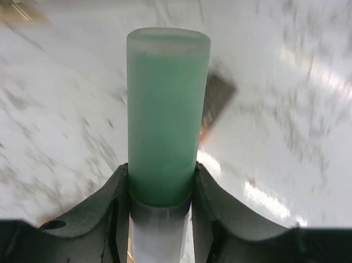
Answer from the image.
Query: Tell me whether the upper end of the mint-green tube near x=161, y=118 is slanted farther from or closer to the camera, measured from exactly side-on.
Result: Closer to the camera.
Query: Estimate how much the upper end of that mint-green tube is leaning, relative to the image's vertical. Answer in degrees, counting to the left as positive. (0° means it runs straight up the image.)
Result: -3
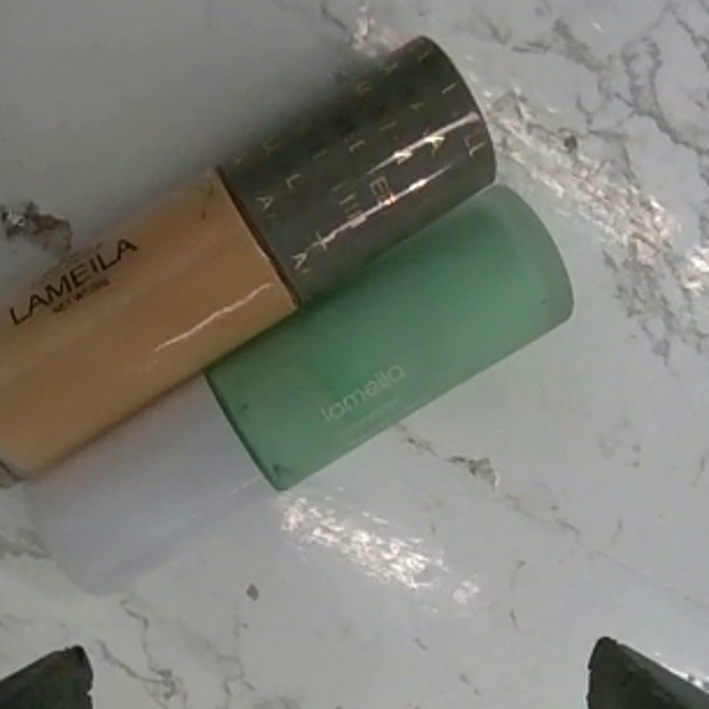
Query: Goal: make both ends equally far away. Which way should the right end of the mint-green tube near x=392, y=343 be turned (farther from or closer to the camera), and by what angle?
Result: Turn it 5 degrees closer to the camera.
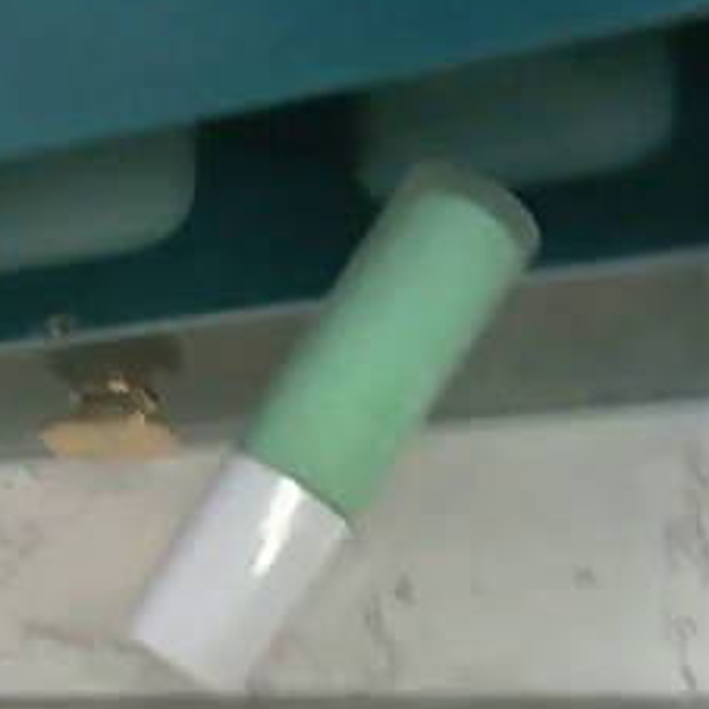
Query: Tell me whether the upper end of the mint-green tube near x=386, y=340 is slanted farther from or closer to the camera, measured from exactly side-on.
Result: Farther from the camera.
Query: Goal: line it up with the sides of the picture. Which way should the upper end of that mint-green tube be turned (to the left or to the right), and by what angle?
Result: Turn it 32 degrees to the left.
